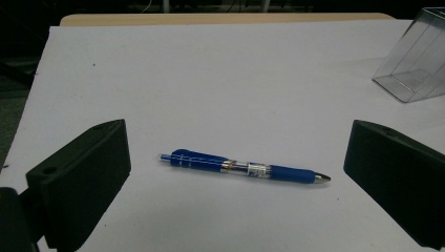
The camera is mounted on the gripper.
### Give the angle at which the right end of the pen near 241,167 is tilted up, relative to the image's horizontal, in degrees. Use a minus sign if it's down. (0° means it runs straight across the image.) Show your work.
Ends: right 329,181; left 160,154
Result: -9

